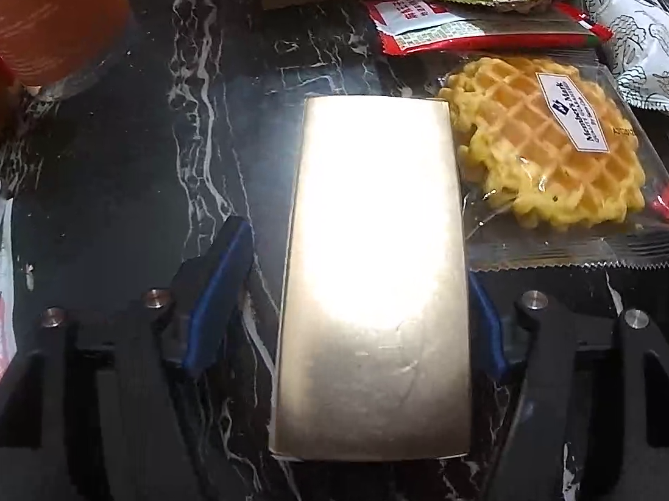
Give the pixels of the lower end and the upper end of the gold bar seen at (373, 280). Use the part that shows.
(375, 462) and (365, 95)

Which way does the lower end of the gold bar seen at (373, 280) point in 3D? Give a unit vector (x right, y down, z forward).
x=-0.01, y=0.95, z=-0.31

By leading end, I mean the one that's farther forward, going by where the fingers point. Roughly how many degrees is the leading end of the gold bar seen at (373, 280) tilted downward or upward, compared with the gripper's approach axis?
Up by 38 degrees.

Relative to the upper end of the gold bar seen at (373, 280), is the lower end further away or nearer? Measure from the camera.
Nearer.

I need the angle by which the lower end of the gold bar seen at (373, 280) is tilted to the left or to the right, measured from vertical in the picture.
Right by 2 degrees.

